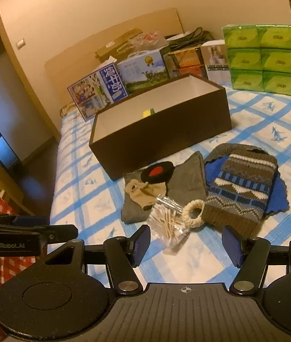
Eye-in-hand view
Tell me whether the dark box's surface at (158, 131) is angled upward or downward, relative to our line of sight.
down
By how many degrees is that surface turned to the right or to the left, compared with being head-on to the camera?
right by 13°
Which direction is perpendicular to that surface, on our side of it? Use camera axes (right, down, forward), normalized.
x=0.16, y=0.57, z=-0.81
